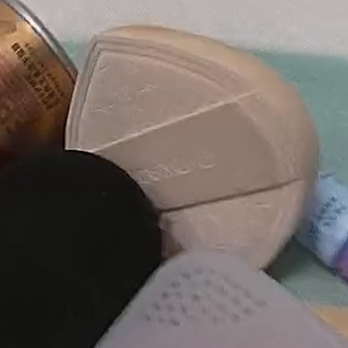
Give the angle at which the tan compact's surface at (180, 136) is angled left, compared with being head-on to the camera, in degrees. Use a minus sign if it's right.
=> 32
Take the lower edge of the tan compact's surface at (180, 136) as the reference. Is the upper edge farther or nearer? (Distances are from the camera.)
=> nearer
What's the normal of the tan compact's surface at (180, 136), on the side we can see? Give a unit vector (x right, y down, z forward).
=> [-0.52, 0.32, -0.79]
